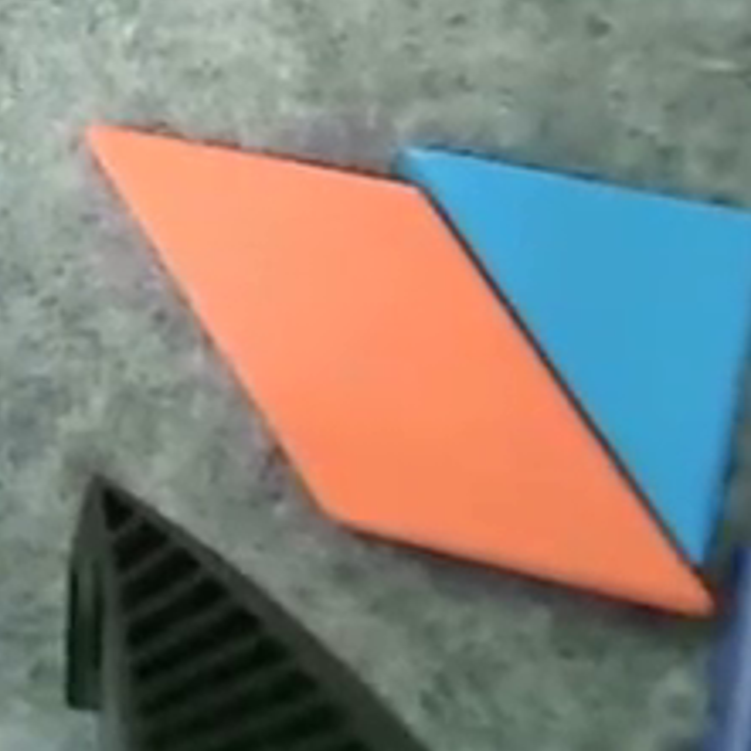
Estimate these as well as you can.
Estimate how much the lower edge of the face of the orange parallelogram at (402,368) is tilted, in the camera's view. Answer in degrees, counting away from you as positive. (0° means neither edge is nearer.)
-5

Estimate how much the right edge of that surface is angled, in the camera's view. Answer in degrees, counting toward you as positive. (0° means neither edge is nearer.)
-5

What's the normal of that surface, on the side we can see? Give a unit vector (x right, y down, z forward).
[0.07, -0.07, -0.99]

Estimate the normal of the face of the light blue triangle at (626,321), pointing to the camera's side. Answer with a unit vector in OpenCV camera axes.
[0.03, -0.09, -1.00]

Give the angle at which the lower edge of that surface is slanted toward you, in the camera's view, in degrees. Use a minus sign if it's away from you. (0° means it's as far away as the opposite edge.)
7

